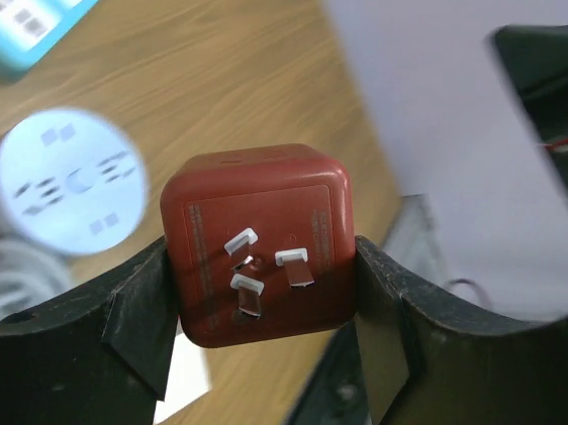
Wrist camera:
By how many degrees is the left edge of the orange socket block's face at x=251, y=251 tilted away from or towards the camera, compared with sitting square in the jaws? towards the camera by 6°
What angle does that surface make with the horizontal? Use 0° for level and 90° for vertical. 47°
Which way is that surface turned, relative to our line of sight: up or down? down
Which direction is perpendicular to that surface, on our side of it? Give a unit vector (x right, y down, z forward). x=0.10, y=0.21, z=-0.97
